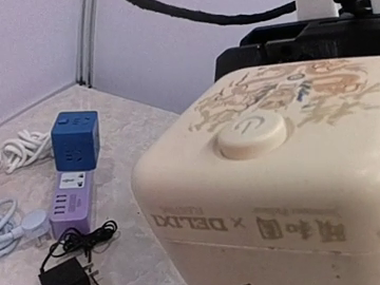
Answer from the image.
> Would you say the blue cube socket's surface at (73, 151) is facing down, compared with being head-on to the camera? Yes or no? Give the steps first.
Normal (right, down, forward): x=0.09, y=0.50, z=-0.86
Result: yes
